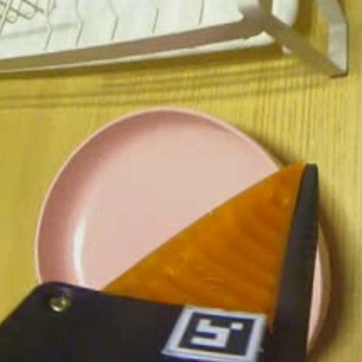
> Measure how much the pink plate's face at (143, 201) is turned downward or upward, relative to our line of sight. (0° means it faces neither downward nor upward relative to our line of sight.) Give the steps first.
Normal (right, down, forward): [-0.65, -0.13, -0.75]
Result: Up by 8 degrees.
